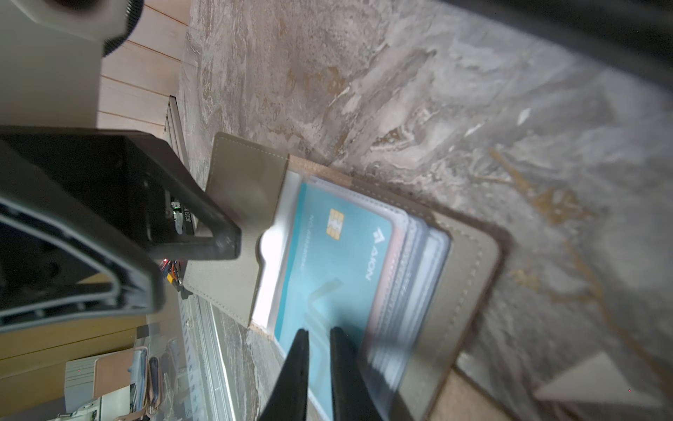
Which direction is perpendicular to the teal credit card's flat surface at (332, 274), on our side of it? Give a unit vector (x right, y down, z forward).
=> [-0.69, 0.00, -0.73]
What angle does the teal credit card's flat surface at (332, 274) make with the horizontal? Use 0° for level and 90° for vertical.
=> 2 degrees.
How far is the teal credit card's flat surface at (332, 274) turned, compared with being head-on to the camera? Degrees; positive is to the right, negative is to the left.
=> -45
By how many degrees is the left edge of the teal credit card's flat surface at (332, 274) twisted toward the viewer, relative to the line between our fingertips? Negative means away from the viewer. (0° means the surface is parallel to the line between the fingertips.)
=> -47
